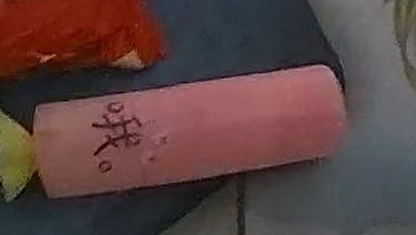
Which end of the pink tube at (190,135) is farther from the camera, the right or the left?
Right

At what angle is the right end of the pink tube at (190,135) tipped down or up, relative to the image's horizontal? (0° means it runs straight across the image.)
Up by 9°

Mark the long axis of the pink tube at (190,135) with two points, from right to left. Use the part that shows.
(344,109) and (35,156)

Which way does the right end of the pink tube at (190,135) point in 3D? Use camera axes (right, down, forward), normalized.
(0.95, -0.15, 0.27)

